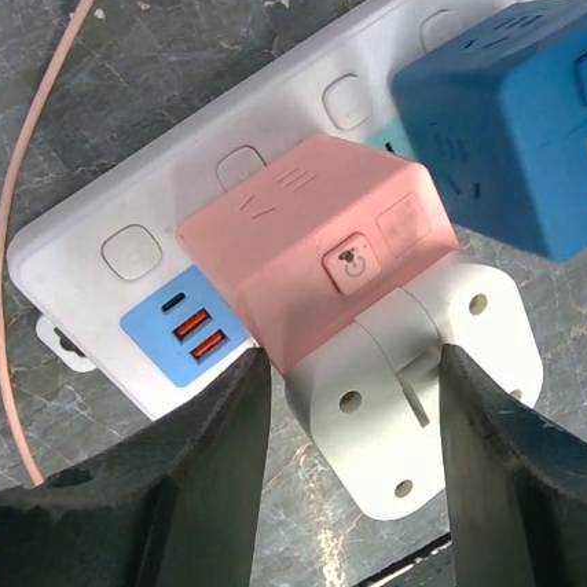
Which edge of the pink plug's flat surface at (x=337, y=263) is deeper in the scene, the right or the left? The right edge
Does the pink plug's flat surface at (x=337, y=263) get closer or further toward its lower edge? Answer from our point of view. Further
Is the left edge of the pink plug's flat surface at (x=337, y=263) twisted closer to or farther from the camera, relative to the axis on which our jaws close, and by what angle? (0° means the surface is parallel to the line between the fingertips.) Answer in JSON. {"direction": "closer", "degrees": 23}
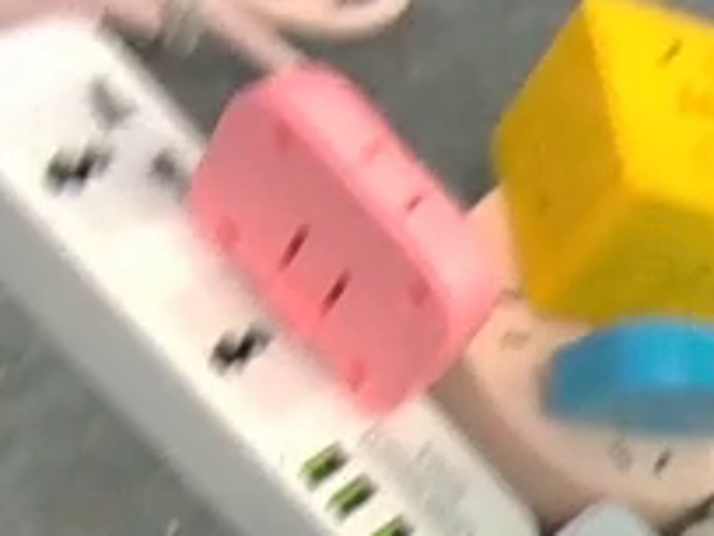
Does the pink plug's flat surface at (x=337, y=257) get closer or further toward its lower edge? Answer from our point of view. Further
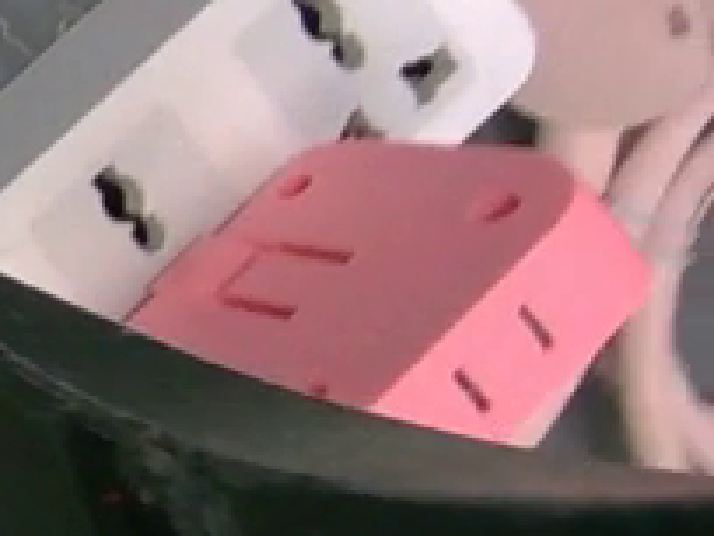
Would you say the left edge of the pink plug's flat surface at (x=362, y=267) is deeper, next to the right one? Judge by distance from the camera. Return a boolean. True
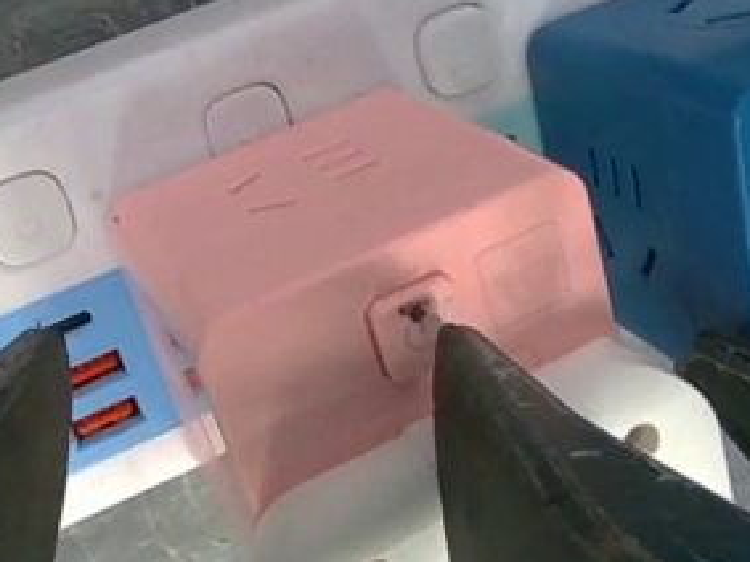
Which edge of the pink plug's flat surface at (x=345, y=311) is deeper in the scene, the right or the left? The right edge
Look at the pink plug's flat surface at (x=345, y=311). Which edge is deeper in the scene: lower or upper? The lower edge
